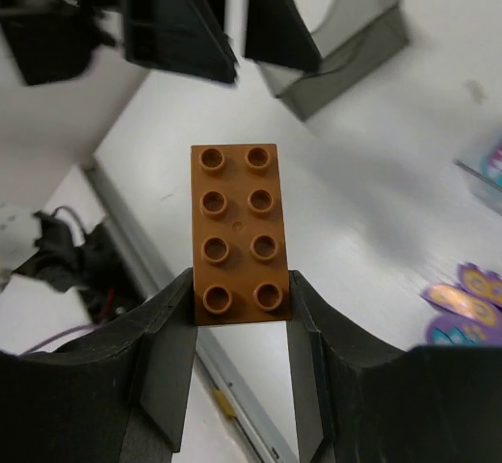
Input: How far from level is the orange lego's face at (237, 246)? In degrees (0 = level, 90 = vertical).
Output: 36°
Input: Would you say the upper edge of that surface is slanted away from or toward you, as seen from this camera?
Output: away from me
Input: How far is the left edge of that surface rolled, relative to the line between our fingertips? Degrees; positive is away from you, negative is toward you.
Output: -3
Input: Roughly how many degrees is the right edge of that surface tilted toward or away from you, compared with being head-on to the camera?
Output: 0°
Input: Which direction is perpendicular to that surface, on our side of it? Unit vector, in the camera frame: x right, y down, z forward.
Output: (0.04, -0.28, -0.96)
